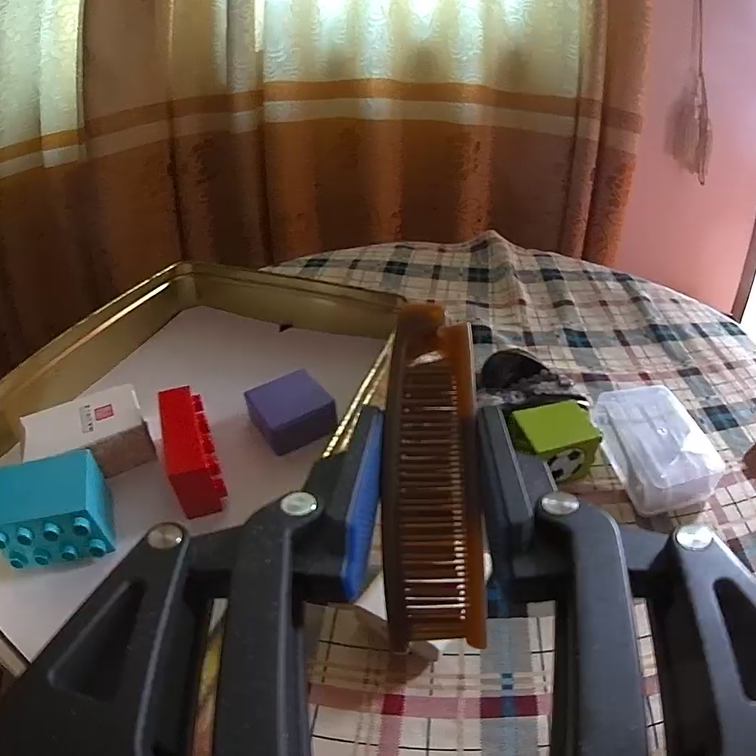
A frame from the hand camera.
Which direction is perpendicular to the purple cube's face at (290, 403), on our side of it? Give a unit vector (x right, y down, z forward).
[-0.01, -0.78, -0.62]
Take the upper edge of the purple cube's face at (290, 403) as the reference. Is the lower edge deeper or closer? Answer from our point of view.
Closer.
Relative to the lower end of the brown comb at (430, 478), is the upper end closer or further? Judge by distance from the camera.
Further.
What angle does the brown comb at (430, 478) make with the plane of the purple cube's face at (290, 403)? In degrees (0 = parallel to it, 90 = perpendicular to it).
22°.
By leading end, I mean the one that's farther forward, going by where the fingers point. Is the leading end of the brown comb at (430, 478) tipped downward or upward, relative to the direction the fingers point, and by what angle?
Upward by 36°.
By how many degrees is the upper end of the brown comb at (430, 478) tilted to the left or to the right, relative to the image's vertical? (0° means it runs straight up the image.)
0°.
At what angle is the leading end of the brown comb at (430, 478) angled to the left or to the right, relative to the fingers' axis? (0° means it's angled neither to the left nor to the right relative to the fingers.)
0°.
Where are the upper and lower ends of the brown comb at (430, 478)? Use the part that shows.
(430, 304) and (430, 650)
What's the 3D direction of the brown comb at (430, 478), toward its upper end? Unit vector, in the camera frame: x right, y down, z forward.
[0.06, -0.87, 0.49]
